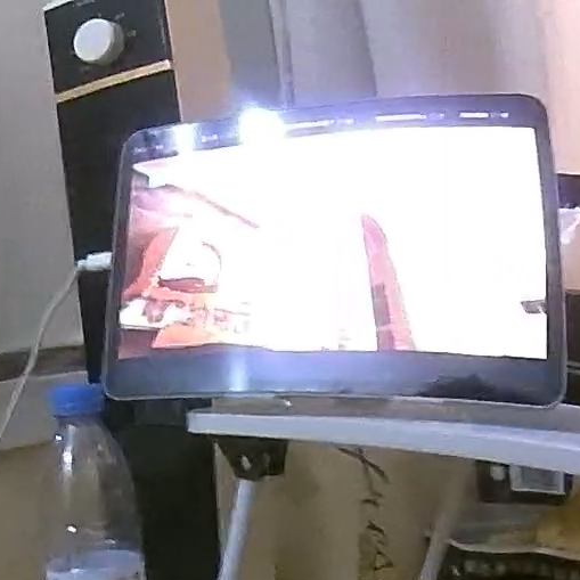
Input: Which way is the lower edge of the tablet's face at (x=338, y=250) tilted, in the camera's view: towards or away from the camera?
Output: towards
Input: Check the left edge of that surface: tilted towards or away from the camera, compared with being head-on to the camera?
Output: away
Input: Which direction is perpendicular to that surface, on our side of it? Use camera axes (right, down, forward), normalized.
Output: (-0.37, -0.36, -0.86)
